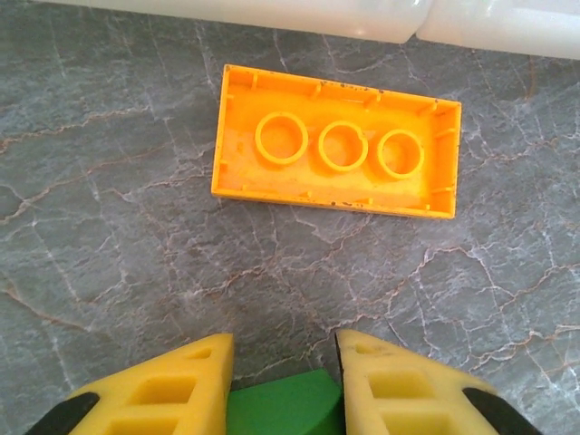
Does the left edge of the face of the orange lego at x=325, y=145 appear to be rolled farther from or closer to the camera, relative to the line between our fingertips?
Closer to the camera.
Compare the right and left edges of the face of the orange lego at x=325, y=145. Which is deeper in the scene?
The right edge.
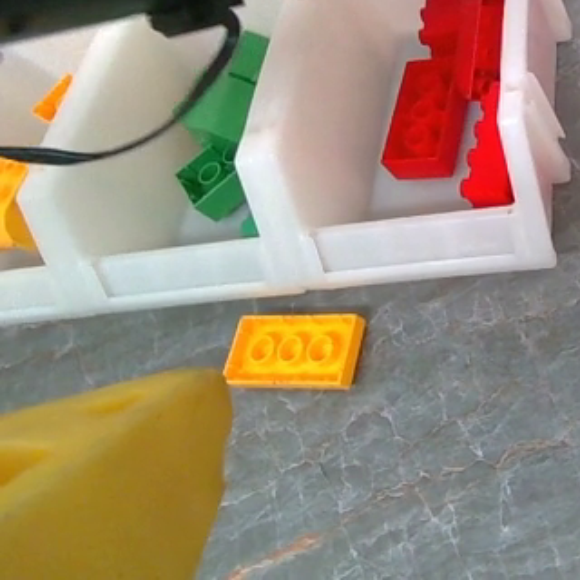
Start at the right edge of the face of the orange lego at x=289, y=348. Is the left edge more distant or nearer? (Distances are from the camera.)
More distant.
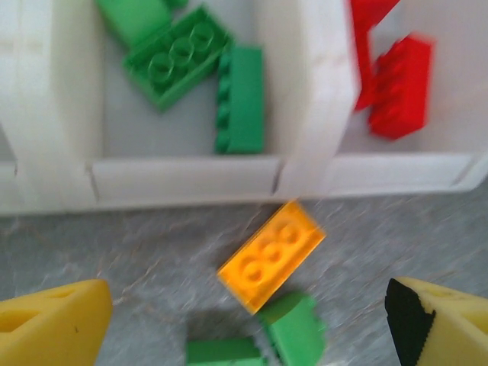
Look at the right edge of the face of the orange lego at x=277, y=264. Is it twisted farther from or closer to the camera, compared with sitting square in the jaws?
Farther from the camera.
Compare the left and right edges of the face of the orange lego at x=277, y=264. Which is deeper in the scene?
The right edge.
